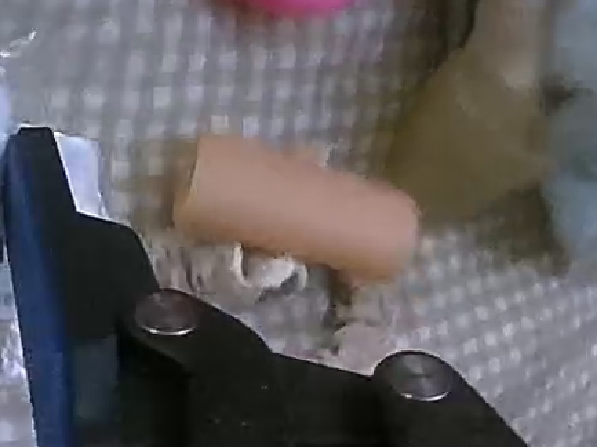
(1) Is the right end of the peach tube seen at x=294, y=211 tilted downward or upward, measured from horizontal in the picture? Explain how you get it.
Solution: Ends: right x=417, y=250; left x=172, y=169
Result: Downward
